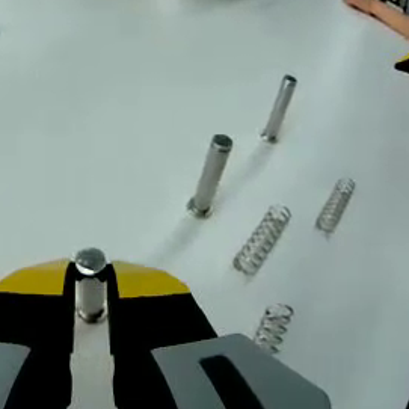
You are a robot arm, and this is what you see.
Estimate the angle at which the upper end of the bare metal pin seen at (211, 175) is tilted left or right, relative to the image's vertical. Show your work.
Ends: upper (224, 134); lower (196, 216)
Result: 19° right
